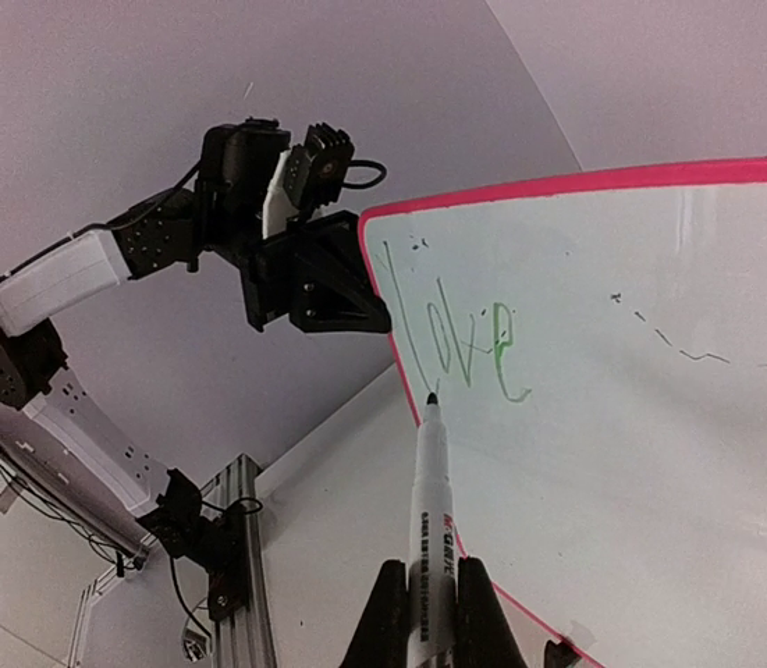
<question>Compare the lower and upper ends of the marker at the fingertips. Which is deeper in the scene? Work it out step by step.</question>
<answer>Ends: upper (432, 394); lower (434, 667)
Axis, lower to upper (right, down, forward): (0.09, -0.40, 0.91)
Result: The upper end</answer>
